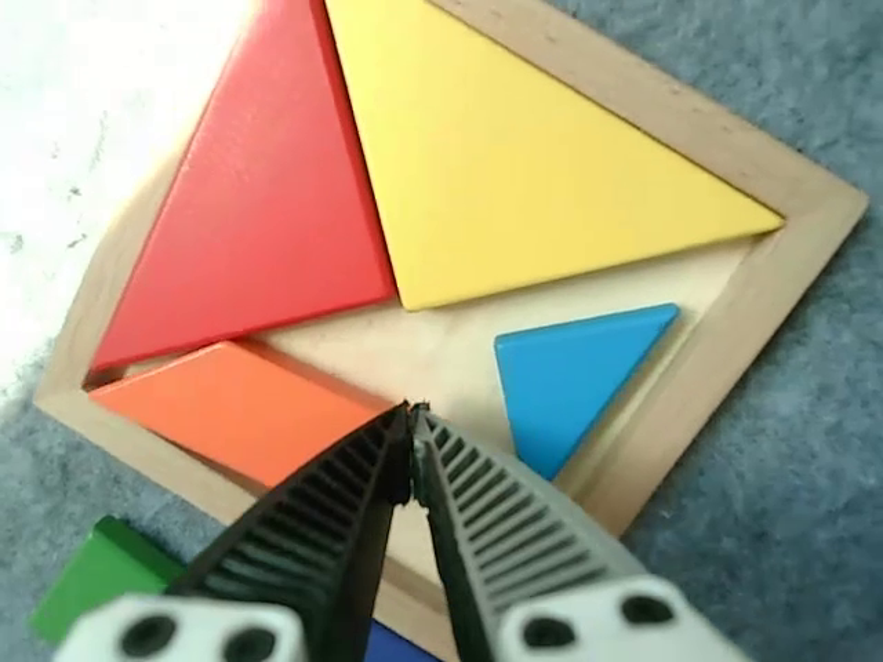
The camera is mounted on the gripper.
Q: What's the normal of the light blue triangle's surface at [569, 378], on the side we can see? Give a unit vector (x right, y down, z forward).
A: [-0.15, 0.20, -0.97]
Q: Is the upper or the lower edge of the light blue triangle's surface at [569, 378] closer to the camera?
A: upper
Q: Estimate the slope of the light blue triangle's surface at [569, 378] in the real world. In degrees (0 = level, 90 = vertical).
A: 0 deg
